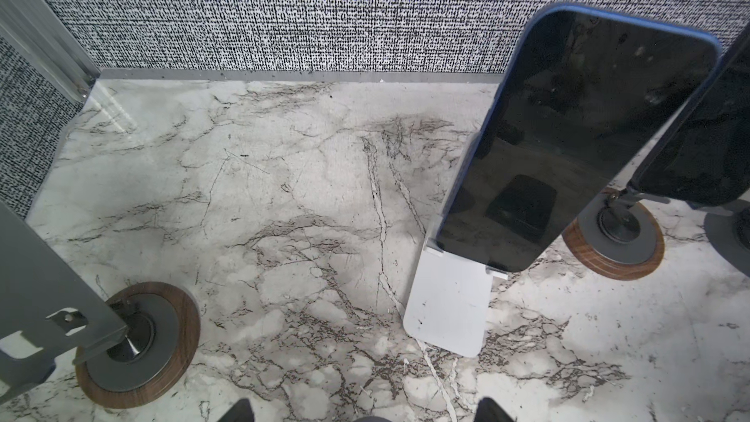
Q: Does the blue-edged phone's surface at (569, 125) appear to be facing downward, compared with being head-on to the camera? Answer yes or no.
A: Yes
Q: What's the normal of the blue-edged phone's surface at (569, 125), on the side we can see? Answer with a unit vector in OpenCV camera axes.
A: (-0.29, 0.67, -0.68)
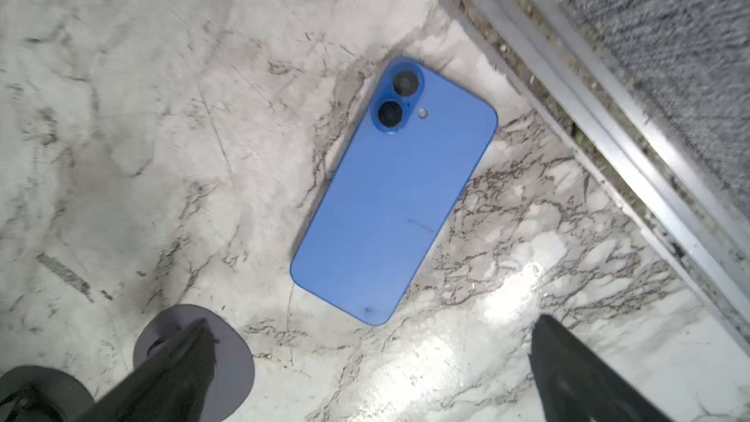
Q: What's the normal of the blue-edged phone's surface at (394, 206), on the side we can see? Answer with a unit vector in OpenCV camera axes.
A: (-0.03, 0.30, -0.95)
